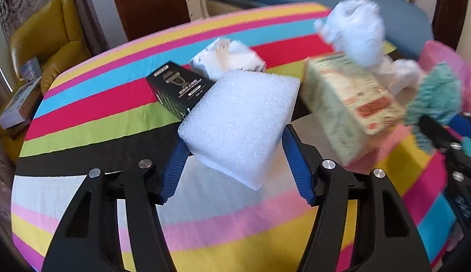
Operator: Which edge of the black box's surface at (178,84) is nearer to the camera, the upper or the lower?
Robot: the lower edge
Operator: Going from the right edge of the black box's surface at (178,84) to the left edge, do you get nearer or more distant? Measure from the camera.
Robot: more distant
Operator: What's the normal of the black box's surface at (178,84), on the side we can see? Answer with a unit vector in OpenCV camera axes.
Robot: (-0.13, -0.51, -0.85)
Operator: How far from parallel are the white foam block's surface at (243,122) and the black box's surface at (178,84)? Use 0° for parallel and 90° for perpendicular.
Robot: 10°
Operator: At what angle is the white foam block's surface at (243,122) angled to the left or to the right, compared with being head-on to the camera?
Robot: 1° to the left
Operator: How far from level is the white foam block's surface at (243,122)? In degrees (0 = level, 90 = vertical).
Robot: 11°
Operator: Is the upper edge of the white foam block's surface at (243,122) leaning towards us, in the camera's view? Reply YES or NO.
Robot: NO
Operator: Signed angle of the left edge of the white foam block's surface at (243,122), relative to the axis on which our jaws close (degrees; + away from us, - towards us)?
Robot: 4
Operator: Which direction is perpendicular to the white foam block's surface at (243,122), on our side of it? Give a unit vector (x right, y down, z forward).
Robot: (-0.05, -0.37, -0.93)
